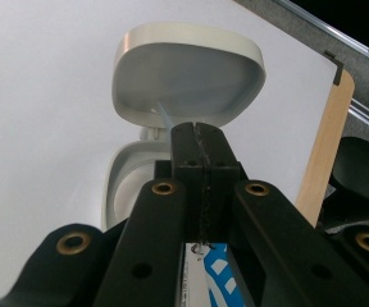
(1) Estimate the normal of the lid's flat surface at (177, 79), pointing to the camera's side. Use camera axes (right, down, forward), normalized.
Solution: x=0.06, y=0.93, z=-0.35
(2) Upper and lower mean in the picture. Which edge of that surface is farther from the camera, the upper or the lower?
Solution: the lower edge
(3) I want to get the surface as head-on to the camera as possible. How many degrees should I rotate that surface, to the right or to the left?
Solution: turn it to the left by 6°
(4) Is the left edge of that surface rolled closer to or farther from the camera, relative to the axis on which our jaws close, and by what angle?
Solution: closer to the camera by 3°
